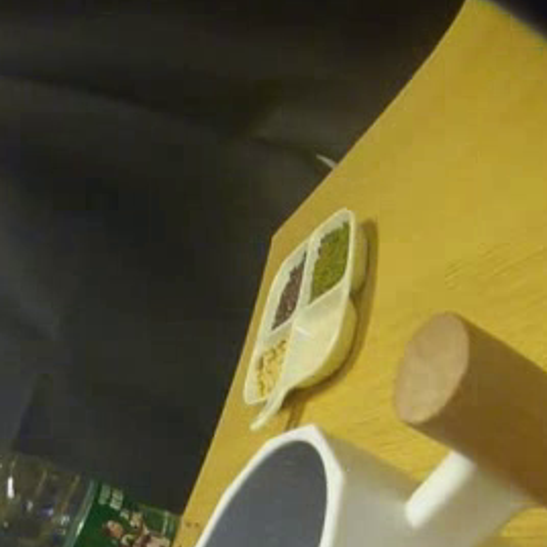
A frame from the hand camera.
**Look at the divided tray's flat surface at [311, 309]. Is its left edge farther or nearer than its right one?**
farther

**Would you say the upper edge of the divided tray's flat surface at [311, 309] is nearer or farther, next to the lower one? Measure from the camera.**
farther

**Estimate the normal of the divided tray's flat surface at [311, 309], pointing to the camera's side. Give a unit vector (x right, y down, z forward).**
x=-0.86, y=-0.46, z=-0.21

